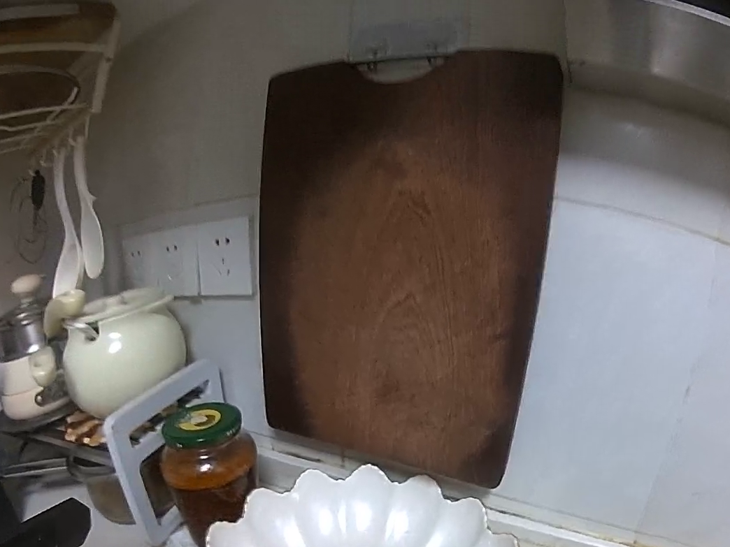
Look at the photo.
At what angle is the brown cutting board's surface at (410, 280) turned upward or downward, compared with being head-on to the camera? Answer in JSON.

{"direction": "down", "degrees": 6}

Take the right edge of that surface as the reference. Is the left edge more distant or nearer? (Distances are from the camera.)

More distant

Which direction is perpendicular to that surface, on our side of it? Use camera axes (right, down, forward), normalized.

[-0.46, 0.09, -0.88]

